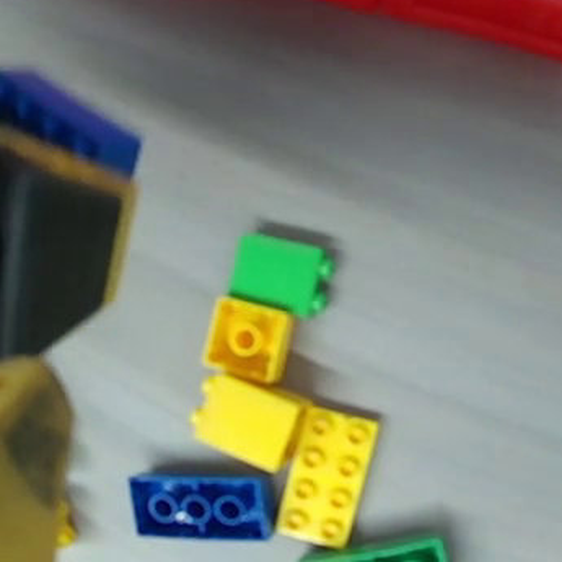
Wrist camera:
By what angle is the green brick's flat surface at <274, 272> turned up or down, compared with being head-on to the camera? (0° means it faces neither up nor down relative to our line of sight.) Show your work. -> Normal (right, down, forward): (-0.22, -0.09, -0.97)
Result: up by 6 degrees
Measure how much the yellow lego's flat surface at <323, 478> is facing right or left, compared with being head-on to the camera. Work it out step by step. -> Normal (right, down, forward): (-0.21, -0.09, -0.97)
Result: left by 9 degrees
